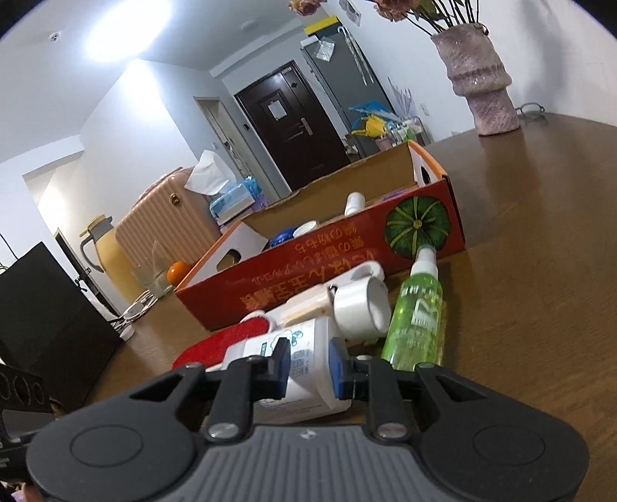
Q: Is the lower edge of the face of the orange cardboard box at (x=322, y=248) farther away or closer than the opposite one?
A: farther away
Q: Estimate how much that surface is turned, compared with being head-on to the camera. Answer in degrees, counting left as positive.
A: 8
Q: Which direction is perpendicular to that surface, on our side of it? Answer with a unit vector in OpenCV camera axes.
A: [-0.16, 0.52, -0.84]
